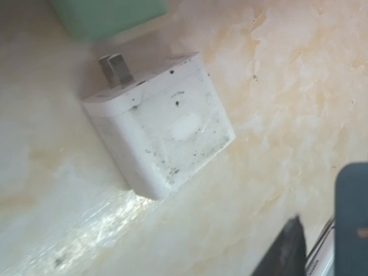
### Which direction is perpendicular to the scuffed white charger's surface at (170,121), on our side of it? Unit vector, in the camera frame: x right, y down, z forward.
[0.51, 0.10, -0.86]

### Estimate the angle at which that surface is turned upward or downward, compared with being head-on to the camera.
4 deg downward.

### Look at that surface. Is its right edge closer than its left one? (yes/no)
No.

